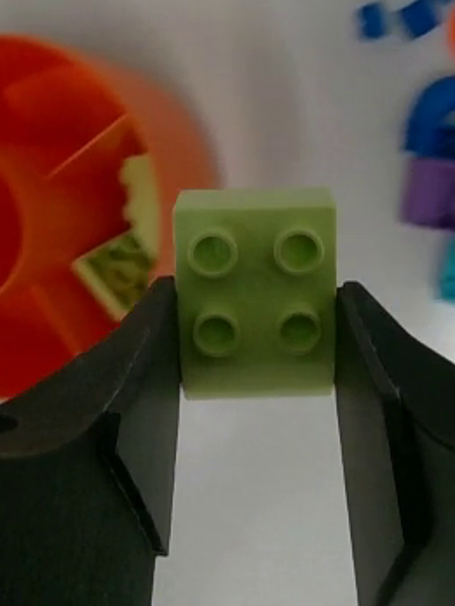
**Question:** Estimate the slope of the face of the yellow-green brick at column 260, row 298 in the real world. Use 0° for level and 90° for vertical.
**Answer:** 17°

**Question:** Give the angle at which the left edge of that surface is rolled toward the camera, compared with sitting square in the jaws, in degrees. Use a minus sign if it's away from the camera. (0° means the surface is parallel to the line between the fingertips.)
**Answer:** 2

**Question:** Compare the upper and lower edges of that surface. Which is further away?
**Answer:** the lower edge

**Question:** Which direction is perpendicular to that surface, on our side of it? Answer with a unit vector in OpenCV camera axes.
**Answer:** [-0.02, 0.34, -0.94]

